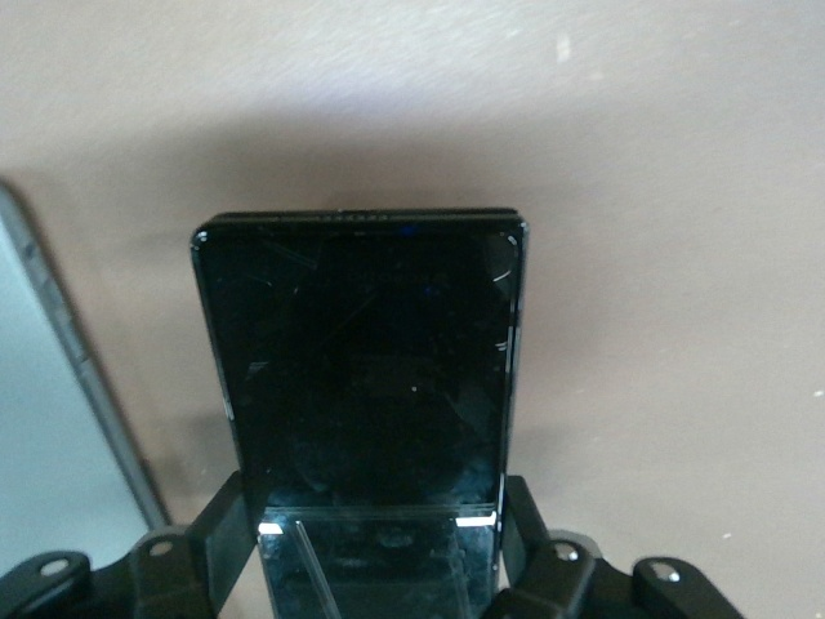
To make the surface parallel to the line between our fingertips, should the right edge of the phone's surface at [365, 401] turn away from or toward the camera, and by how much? turn it away from the camera by 2 deg
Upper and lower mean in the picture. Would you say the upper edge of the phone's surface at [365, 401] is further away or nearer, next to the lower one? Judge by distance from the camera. nearer
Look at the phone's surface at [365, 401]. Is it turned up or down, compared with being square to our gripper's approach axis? down
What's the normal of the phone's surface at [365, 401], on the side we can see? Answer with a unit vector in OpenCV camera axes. [-0.03, 0.38, -0.92]
